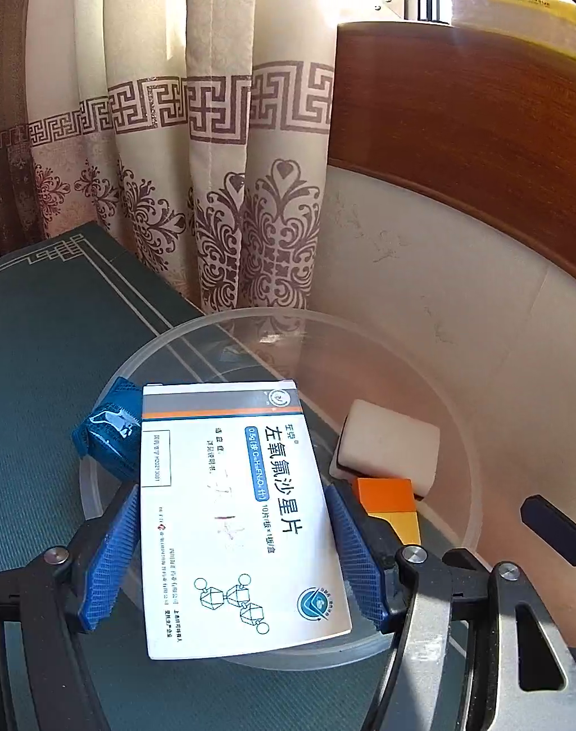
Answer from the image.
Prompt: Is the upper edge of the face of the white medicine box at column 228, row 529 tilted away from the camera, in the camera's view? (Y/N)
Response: Y

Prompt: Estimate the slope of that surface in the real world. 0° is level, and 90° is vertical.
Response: 6°

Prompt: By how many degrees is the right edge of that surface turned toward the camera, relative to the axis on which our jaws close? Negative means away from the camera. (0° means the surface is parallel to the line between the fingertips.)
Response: -5

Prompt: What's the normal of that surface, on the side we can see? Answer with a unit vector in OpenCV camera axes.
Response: [0.21, -0.64, -0.74]

